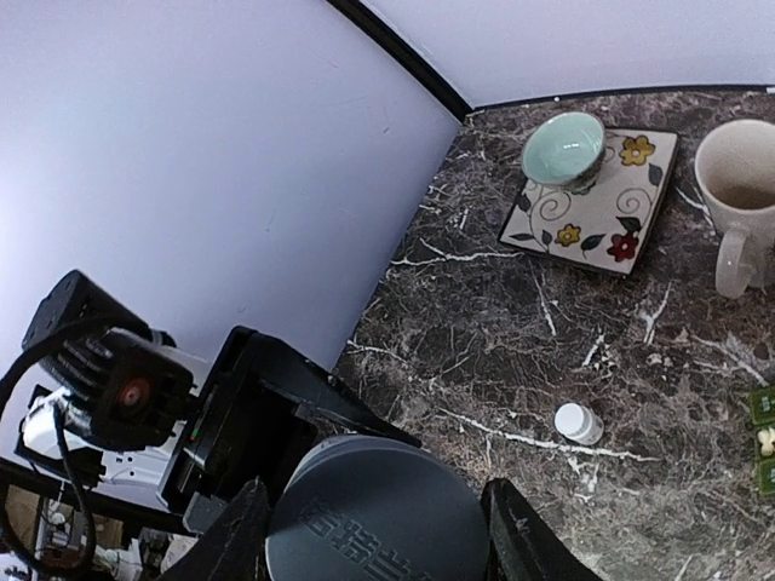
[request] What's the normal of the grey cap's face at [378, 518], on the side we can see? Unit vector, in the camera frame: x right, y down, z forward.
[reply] x=0.06, y=-0.36, z=-0.93
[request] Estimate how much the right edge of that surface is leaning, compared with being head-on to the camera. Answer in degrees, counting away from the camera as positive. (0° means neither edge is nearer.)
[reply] 2
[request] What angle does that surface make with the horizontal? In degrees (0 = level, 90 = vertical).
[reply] 49°
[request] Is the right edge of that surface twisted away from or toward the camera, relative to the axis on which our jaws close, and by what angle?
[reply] away by 2°
